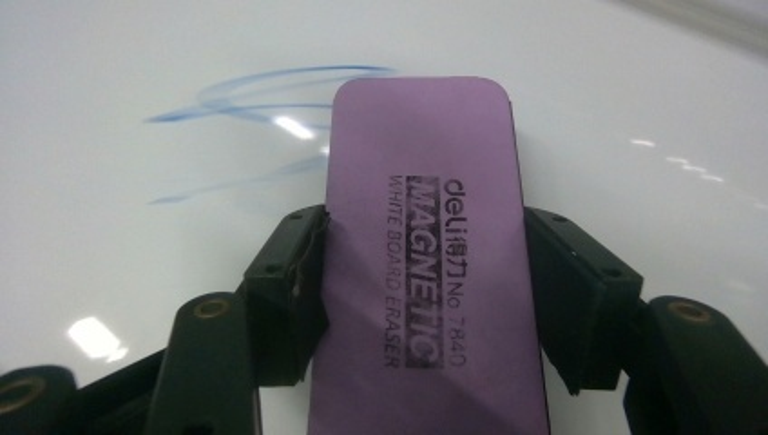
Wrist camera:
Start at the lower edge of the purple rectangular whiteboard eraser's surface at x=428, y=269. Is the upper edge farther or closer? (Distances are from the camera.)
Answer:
Farther
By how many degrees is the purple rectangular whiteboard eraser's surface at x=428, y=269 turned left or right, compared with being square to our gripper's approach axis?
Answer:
Left by 5 deg
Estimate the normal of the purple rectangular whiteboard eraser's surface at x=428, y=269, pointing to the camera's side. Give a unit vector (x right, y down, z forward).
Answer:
(-0.06, -0.29, -0.95)
